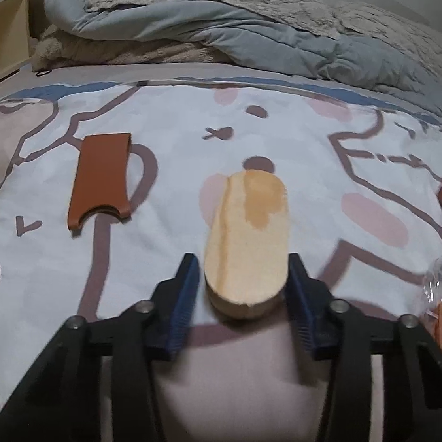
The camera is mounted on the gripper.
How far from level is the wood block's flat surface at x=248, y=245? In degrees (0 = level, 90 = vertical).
5°
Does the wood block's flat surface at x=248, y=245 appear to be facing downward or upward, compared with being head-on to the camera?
Upward
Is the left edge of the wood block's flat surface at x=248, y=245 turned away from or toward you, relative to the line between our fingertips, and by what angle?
2° toward me
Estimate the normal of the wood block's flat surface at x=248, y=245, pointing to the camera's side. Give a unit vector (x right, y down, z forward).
x=0.00, y=-0.61, z=-0.79
